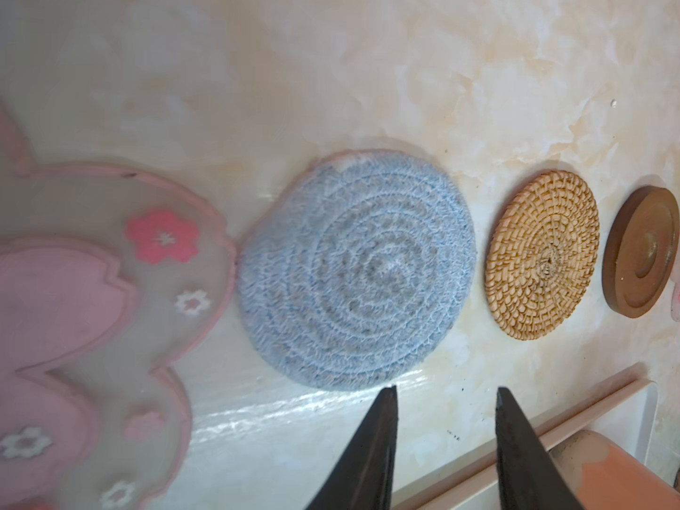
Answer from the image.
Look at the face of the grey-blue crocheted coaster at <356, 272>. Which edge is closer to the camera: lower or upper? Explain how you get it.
Normal (right, down, forward): [0.25, 0.25, -0.94]
Result: The upper edge.
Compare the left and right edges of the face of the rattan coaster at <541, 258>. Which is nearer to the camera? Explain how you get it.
Normal (right, down, forward): [0.26, 0.29, -0.92]
Result: The left edge.
